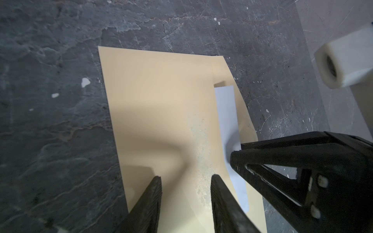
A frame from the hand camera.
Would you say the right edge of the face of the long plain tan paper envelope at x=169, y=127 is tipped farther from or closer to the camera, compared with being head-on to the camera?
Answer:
farther
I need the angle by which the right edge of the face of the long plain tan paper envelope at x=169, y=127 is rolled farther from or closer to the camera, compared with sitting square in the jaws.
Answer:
farther by 31°
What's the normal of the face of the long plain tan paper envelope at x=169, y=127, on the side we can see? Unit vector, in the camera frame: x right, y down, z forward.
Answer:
x=0.52, y=-0.15, z=-0.84
